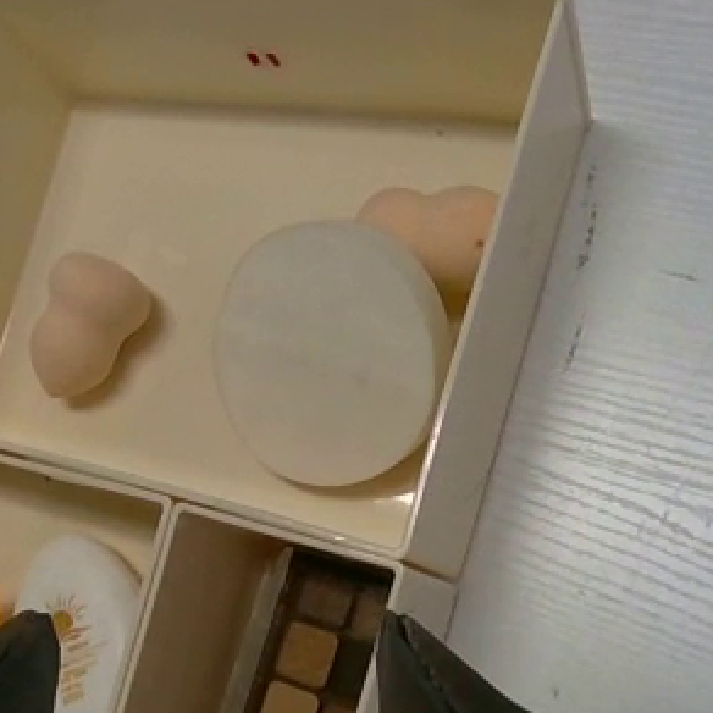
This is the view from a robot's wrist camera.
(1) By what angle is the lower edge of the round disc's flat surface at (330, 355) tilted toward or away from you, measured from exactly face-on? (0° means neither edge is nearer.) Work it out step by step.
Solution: Normal (right, down, forward): (-0.50, 0.07, -0.86)
Result: Away from me by 5°
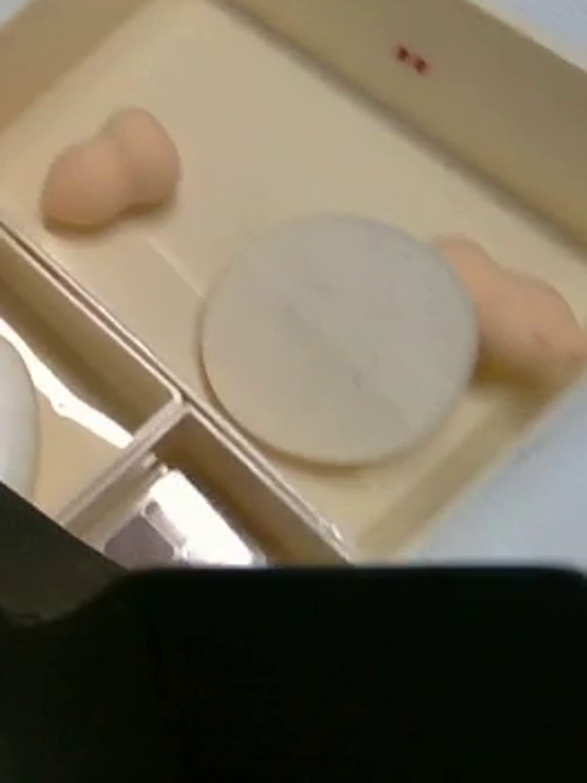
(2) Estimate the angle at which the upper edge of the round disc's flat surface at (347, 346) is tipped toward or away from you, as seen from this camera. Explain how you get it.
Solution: Normal (right, down, forward): (-0.16, -0.03, -0.99)
Result: Away from me by 4°
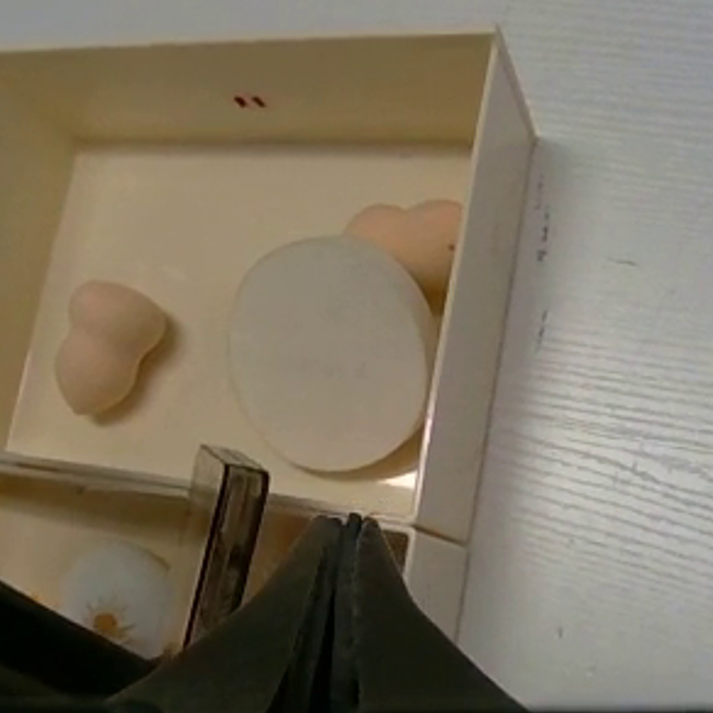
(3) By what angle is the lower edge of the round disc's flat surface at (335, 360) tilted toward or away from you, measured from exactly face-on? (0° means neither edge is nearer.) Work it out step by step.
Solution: Normal (right, down, forward): (-0.49, 0.11, -0.86)
Result: Away from me by 7°
